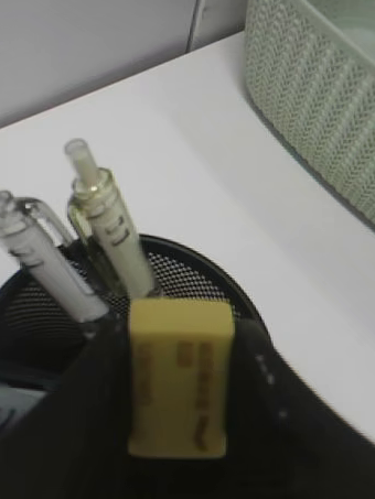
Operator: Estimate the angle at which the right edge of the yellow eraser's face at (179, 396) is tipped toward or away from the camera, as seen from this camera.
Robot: 2 degrees toward the camera
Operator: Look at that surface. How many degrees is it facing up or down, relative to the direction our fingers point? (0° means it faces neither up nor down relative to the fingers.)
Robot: 1 degree down
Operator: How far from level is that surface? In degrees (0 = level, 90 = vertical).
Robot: 54 degrees
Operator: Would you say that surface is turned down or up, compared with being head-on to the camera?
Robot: down
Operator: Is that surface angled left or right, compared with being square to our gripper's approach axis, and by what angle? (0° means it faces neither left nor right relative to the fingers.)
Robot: 2 degrees left
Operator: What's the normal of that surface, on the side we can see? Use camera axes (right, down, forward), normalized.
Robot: (-0.01, 0.44, -0.90)
